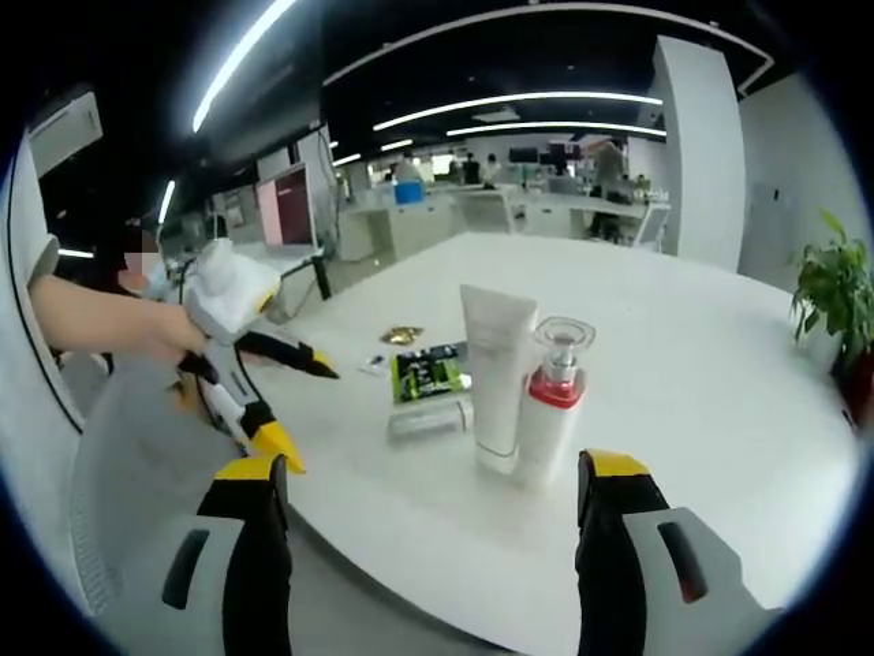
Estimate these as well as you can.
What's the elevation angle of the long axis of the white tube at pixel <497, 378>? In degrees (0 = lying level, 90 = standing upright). 86 deg
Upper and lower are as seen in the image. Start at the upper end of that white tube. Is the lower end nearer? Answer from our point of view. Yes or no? no
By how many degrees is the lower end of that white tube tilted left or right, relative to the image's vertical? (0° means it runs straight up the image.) 4 deg left
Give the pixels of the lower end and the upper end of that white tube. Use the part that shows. <488, 471> and <501, 284>
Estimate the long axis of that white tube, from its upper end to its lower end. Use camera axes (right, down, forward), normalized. [0.06, 0.89, 0.45]
